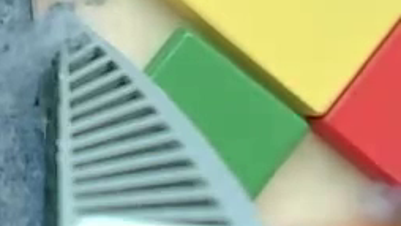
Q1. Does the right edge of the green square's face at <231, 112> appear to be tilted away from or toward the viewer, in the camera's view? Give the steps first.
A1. Normal (right, down, forward): [0.35, 0.00, -0.94]
Result: away

